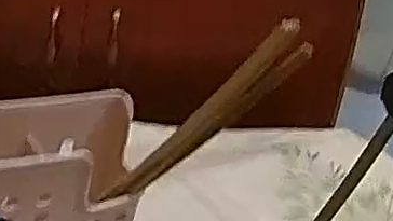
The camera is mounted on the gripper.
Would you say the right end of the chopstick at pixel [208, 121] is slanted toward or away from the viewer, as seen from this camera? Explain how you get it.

Ends: right [305, 29]; left [105, 205]
Axis, left to right (right, down, forward): [0.70, -0.60, -0.38]
Result: Toward.

